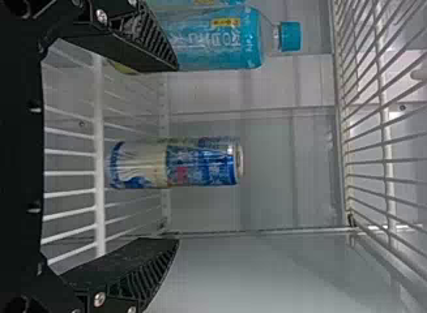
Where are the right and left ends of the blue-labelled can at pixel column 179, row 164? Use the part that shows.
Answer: column 242, row 159 and column 107, row 169
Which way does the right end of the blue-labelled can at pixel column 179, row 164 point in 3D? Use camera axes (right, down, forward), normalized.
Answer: [0.97, -0.07, -0.24]
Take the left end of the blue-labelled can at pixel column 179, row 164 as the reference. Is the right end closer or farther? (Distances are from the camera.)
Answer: closer
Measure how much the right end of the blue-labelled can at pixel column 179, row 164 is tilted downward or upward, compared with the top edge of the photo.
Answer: 4° up
